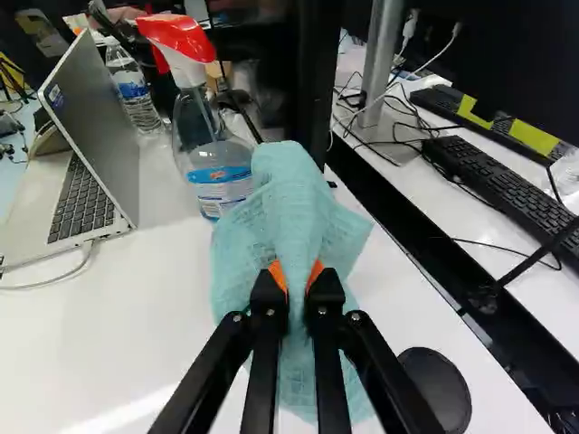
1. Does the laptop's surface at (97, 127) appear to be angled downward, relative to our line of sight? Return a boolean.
False
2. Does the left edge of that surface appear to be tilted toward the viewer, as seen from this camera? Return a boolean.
True
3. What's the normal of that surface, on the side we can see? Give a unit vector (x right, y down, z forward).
(0.92, -0.22, 0.32)
